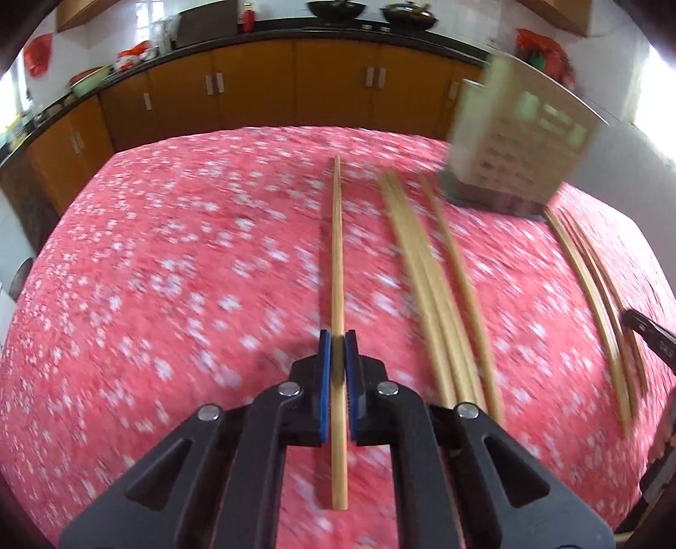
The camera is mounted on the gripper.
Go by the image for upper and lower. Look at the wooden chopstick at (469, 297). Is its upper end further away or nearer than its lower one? further away
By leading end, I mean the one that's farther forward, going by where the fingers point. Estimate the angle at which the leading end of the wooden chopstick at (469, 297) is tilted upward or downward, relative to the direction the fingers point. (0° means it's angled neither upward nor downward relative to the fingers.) 39 deg upward
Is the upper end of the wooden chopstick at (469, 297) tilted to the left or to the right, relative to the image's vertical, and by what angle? 17 deg to the left
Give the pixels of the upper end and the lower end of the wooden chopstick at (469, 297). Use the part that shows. (420, 173) and (497, 426)
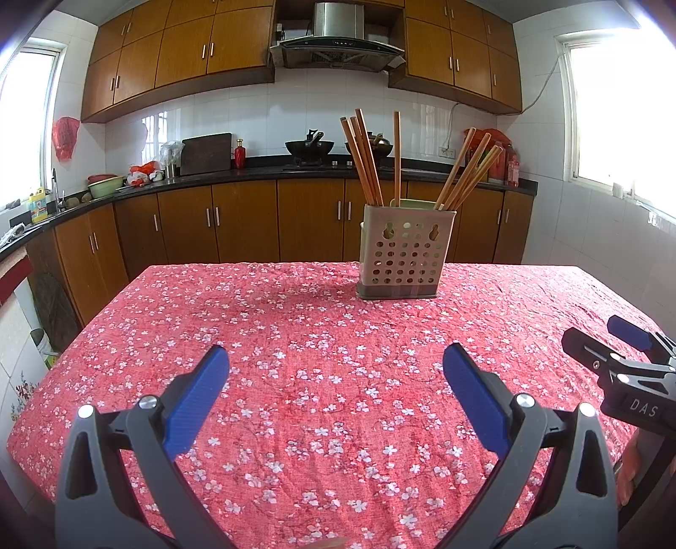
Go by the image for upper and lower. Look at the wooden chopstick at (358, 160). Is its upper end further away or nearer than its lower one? nearer
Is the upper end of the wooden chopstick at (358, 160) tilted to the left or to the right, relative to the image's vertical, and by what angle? 18 deg to the left
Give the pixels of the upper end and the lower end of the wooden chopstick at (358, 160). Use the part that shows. (343, 116) and (371, 205)
